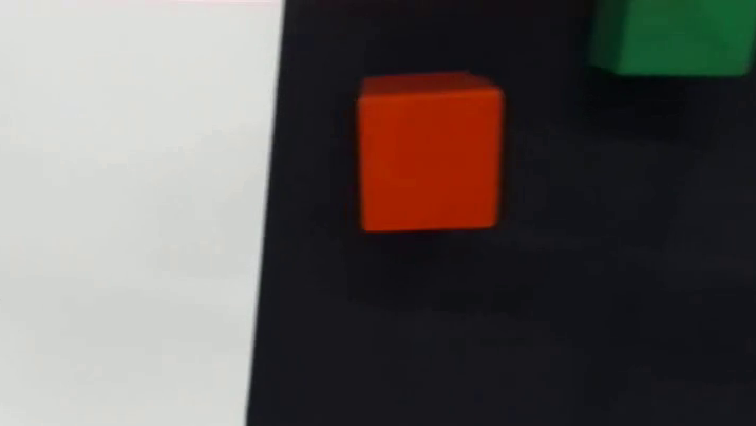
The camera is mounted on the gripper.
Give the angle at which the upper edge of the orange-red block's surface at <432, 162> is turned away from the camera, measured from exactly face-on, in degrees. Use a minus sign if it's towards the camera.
-16
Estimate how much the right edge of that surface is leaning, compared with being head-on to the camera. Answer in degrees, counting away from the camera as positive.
-3
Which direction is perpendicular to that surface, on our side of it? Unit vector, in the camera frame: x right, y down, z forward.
[-0.10, 0.33, -0.94]
